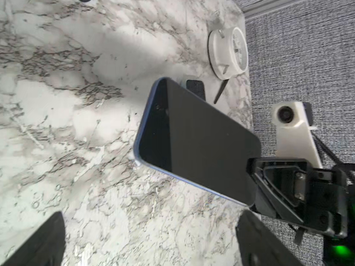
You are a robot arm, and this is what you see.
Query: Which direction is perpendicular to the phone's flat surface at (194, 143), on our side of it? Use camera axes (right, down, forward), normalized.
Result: (0.69, -0.10, -0.72)
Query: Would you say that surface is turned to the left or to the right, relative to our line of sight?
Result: To the right
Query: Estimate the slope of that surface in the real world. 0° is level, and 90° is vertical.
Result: 13 degrees
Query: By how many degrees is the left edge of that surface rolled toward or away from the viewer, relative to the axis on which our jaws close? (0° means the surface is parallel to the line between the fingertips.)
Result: 36 degrees toward the viewer
